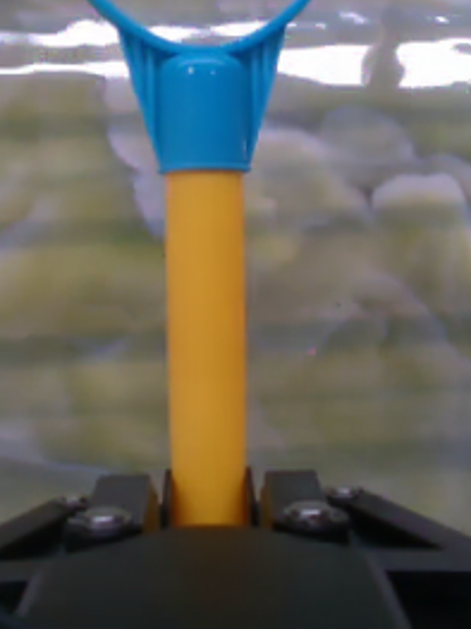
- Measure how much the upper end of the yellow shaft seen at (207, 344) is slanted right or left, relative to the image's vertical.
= Left by 1°
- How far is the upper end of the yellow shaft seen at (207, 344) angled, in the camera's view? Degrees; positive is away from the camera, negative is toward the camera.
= -5
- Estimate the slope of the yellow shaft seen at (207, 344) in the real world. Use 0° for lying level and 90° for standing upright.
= 19°
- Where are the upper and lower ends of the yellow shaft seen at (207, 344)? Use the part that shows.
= (204, 172) and (210, 525)
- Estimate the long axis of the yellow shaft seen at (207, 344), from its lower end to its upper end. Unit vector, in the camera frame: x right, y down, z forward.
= x=-0.02, y=-1.00, z=-0.05
